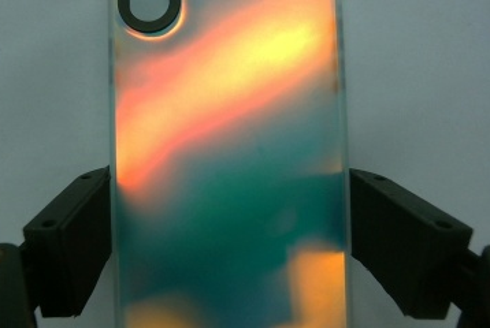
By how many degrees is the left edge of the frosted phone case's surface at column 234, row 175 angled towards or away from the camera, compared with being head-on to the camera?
towards by 8°
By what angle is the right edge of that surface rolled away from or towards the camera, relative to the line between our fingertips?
away by 2°
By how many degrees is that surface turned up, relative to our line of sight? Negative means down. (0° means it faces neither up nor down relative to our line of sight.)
-3
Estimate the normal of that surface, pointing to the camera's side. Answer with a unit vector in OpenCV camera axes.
[0.17, 0.01, -0.99]
